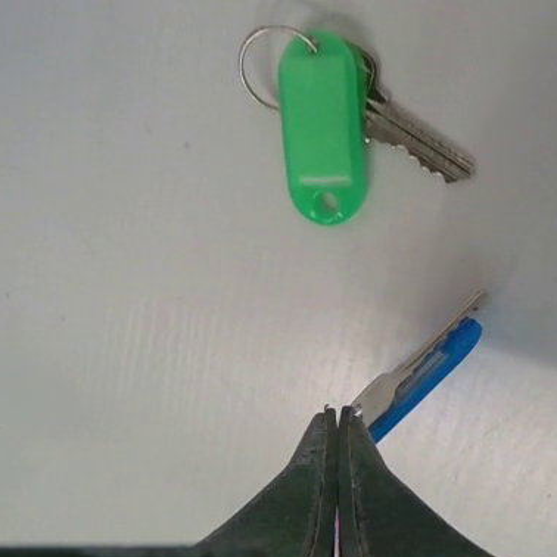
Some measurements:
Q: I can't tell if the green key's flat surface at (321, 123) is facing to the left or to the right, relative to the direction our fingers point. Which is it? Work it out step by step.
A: Normal (right, down, forward): (-0.47, 0.28, -0.84)
Fingers: (0.07, -0.70, 0.71)
Result: To the left.
